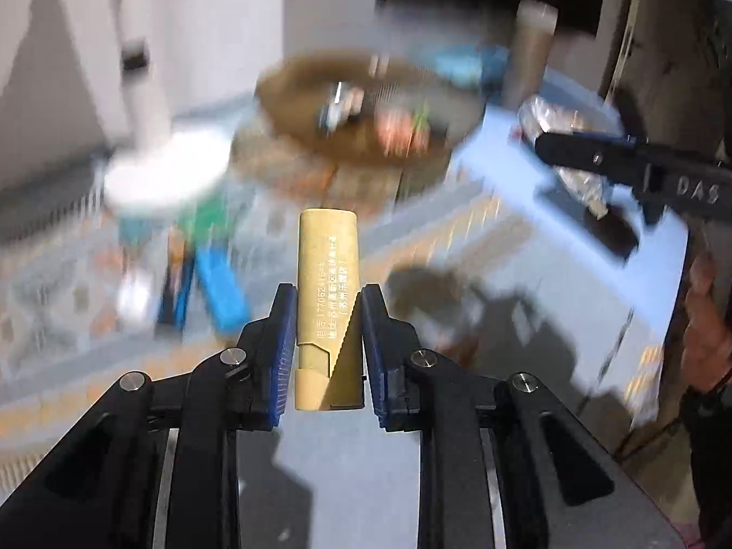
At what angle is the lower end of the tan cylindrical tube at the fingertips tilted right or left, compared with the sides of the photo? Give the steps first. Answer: Ends: lower column 325, row 410; upper column 329, row 208
Result: left by 1°
